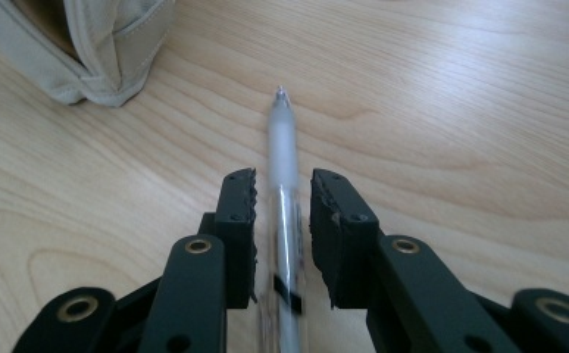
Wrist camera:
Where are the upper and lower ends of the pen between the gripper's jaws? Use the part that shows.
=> <280, 87> and <288, 352>
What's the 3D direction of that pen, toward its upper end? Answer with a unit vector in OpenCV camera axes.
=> x=-0.03, y=-0.89, z=0.46
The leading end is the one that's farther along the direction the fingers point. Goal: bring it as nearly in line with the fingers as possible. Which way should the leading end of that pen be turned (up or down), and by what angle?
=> turn it down by 45 degrees
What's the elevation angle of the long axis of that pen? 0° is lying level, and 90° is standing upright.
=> 2 degrees
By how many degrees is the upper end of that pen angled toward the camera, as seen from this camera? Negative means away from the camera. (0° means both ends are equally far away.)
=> -24
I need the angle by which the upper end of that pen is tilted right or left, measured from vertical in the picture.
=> left by 2 degrees
